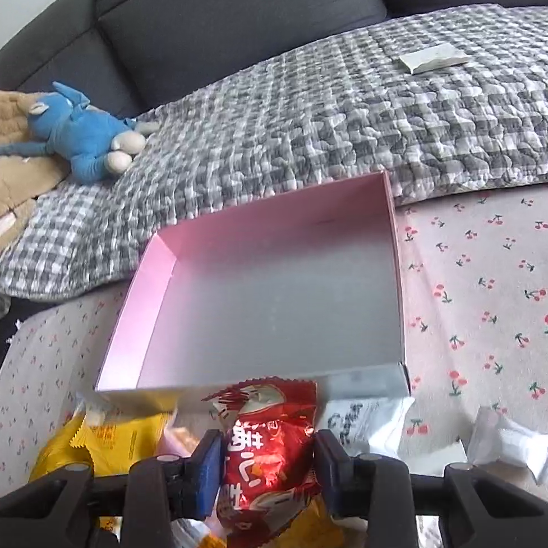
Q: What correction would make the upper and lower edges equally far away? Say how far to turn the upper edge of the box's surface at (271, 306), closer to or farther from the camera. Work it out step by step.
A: Normal (right, down, forward): x=-0.39, y=-0.64, z=-0.66
Result: Turn it 40° closer to the camera.
